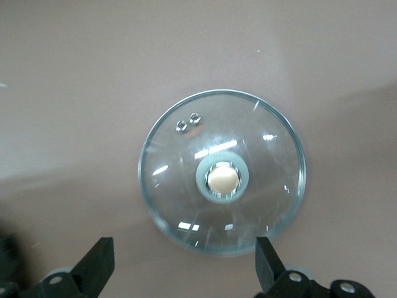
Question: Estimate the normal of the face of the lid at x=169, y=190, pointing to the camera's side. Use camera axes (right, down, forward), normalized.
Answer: (-0.03, 0.04, -1.00)

